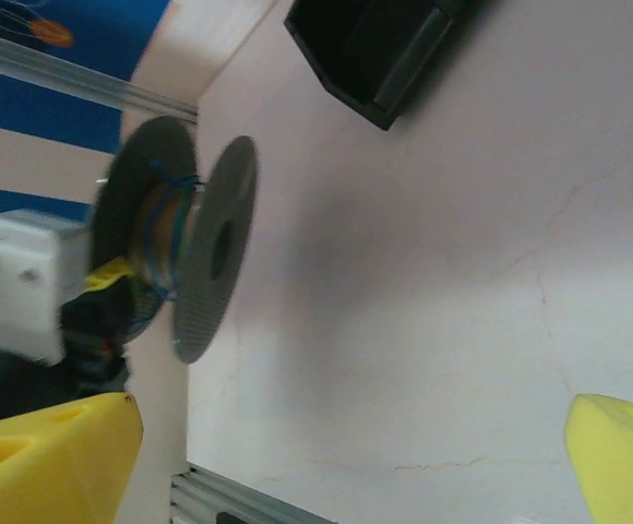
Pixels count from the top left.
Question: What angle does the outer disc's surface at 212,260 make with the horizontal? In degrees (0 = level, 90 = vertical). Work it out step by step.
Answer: Normal (right, down, forward): [0.97, 0.24, -0.08]
Up: [-0.81, -0.10, -0.57]
Result: 40°.

